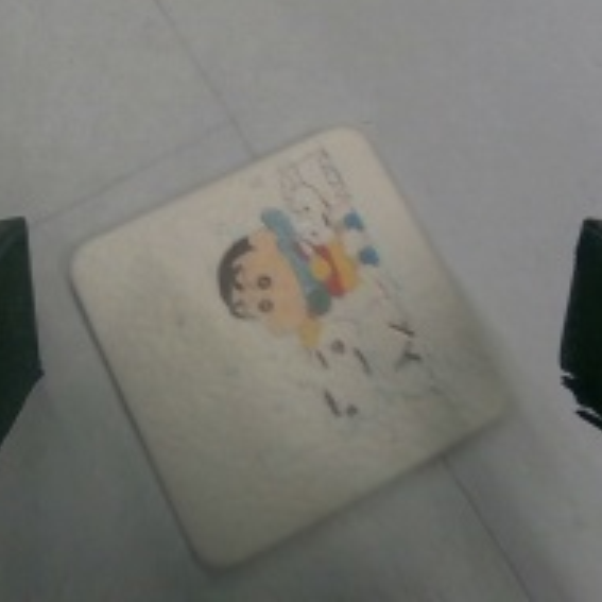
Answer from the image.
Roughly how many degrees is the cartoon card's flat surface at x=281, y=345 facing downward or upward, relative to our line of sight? Up by 1°.
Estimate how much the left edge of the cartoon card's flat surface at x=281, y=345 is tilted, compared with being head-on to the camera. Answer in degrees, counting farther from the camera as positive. -5
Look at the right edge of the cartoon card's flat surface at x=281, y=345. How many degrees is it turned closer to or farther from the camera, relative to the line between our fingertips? Farther by 1°.
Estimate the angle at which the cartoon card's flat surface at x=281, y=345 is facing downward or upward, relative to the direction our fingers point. Up by 30°.
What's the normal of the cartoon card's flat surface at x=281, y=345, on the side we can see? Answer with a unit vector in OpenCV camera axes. [0.11, -0.09, -0.99]
